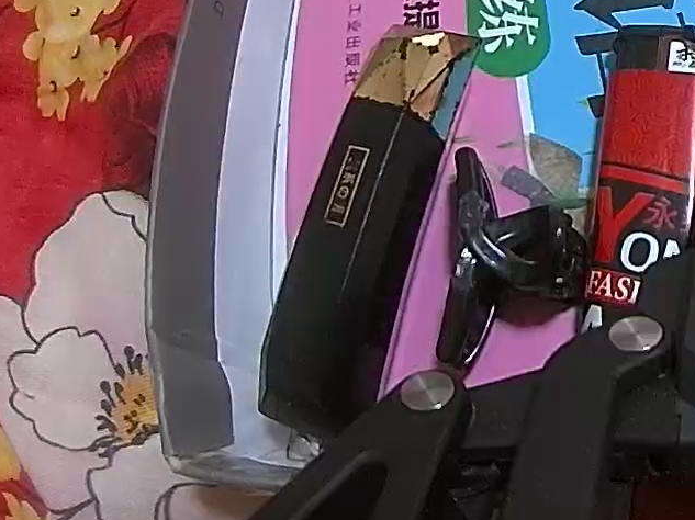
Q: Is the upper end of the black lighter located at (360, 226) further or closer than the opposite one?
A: further
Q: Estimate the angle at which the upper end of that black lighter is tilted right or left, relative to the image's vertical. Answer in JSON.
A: {"direction": "right", "degrees": 18}
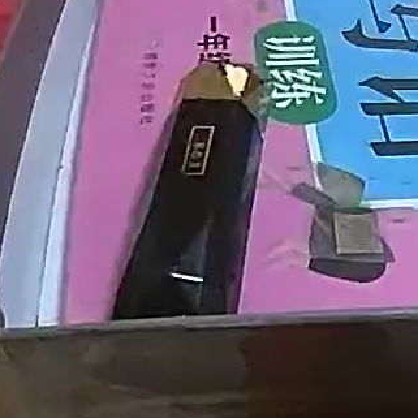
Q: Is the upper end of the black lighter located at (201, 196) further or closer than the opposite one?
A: further
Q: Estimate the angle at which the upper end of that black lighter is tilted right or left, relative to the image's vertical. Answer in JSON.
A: {"direction": "right", "degrees": 13}
